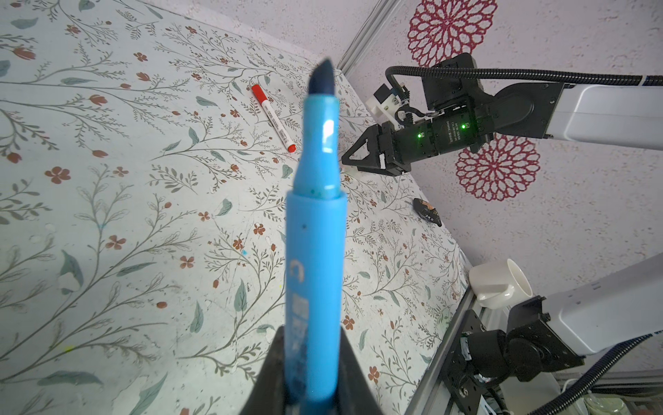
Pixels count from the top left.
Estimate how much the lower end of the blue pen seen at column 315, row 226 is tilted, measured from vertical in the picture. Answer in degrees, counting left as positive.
3
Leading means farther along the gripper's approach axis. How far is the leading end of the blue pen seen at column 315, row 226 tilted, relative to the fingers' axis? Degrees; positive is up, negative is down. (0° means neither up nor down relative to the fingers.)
71
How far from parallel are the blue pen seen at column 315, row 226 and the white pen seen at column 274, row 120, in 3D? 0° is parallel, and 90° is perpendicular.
38 degrees
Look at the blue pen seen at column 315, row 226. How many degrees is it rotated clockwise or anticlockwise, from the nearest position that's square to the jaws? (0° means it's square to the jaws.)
3 degrees clockwise
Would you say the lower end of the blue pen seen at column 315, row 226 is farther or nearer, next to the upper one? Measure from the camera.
Farther
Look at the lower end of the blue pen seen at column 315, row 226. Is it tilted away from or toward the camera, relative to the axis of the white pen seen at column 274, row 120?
Away from the camera
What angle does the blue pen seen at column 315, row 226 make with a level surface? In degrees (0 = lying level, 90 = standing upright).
38 degrees
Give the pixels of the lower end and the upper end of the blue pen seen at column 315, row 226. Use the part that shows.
column 306, row 414 and column 322, row 59
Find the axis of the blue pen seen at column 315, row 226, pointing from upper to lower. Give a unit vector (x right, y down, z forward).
(-0.06, 0.99, 0.14)
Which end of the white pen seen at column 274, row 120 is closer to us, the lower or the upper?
The lower end
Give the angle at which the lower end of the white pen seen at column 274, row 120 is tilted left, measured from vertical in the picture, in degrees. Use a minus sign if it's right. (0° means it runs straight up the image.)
-30
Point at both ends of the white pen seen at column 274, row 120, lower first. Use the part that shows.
column 293, row 152 and column 254, row 84
